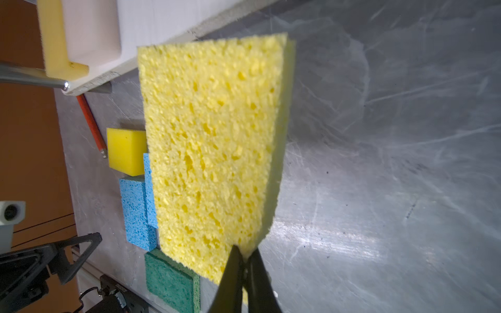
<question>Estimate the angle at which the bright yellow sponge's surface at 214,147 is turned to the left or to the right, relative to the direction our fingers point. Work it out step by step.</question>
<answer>Normal (right, down, forward): [-0.47, 0.31, -0.82]
Fingers: [-0.04, -0.47, 0.88]
Result: 31° to the left</answer>
